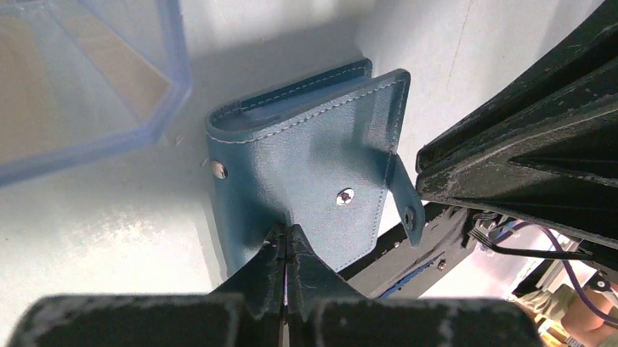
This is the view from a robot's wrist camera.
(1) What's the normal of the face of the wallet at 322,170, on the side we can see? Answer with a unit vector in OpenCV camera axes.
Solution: x=0.57, y=0.52, z=-0.64
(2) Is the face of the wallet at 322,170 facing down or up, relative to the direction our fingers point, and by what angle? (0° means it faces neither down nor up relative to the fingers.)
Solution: Up by 10 deg.
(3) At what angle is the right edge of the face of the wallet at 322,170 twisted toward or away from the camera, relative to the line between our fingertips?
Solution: Away by 32 deg.
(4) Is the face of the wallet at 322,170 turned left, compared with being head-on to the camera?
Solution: No.
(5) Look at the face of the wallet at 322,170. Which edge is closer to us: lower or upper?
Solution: Upper.
